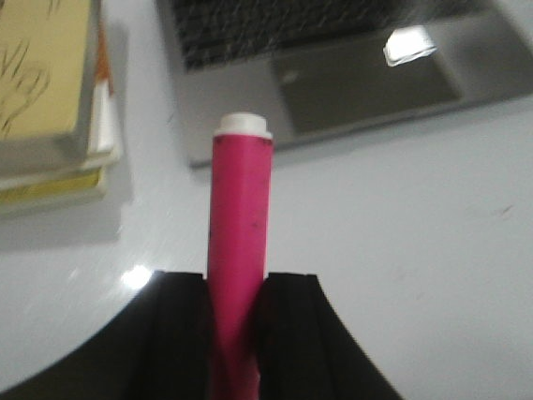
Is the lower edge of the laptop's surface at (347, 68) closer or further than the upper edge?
Closer.
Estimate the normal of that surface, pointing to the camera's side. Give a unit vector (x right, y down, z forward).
x=0.04, y=-0.53, z=-0.85
